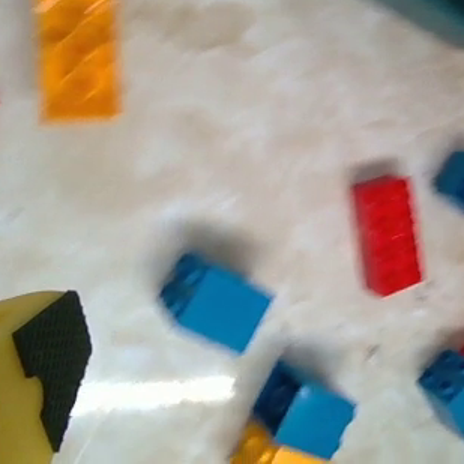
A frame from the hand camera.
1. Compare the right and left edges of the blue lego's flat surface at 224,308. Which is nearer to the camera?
left
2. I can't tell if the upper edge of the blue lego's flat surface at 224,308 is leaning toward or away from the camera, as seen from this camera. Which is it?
toward
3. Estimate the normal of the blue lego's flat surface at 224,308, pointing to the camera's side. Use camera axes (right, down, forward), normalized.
(0.34, 0.20, -0.92)
